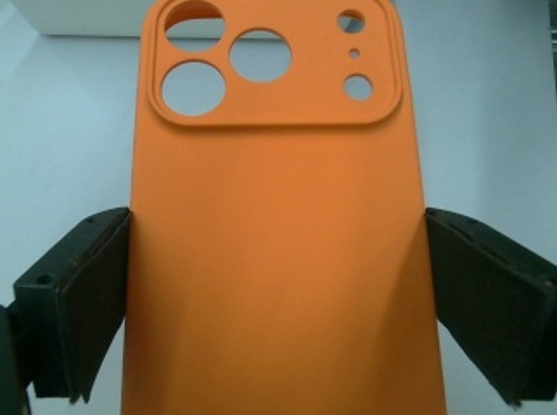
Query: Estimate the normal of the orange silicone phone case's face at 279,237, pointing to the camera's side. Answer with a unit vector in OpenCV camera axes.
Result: [0.11, -0.19, -0.97]
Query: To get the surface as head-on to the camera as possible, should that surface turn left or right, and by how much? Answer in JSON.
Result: {"turn": "left", "degrees": 7}
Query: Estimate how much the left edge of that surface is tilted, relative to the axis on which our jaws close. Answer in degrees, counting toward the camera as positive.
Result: 0
